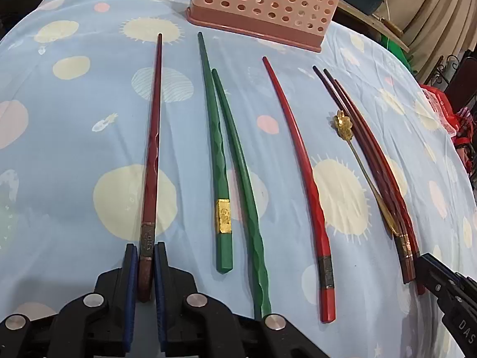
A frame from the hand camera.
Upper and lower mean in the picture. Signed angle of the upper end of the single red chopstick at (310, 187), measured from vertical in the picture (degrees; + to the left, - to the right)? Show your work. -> Ends: upper (263, 57); lower (327, 323)
Result: 14
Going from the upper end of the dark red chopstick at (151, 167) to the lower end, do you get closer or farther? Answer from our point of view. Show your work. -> Ends: lower (142, 302); upper (159, 33)
Axis, upper to lower (right, down, forward): [0.12, 0.85, -0.51]
Result: closer
